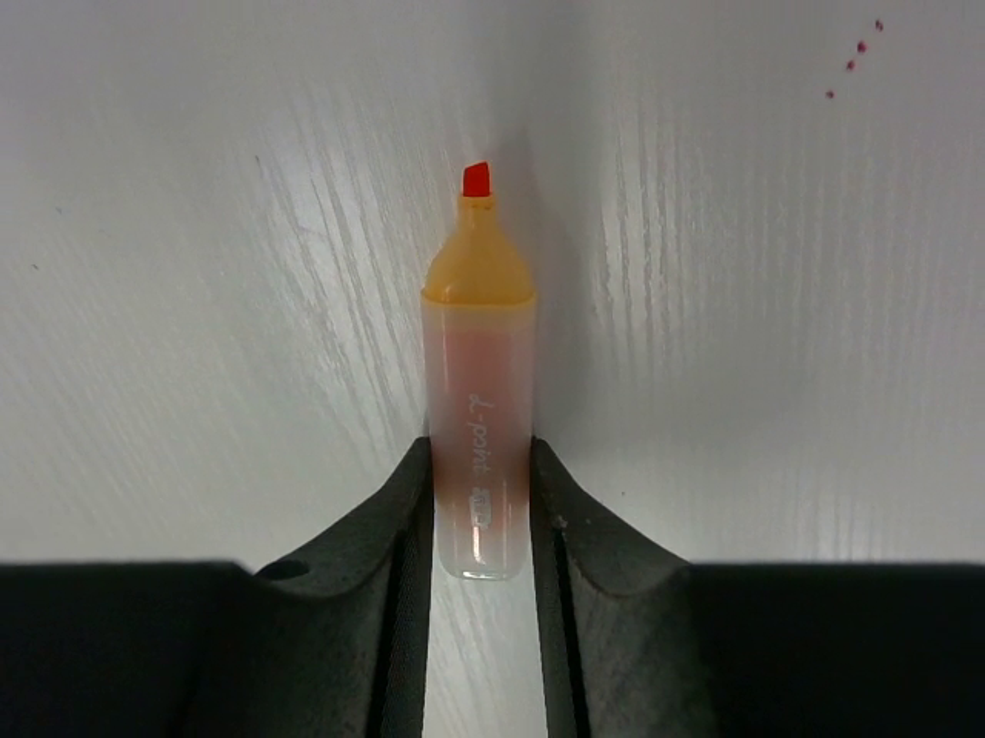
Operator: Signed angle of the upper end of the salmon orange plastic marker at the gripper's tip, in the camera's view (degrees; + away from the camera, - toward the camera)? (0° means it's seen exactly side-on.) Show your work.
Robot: Ends: upper column 477, row 163; lower column 482, row 579
Axis, lower to upper (right, down, forward): [0.00, -0.91, -0.42]
Result: -28
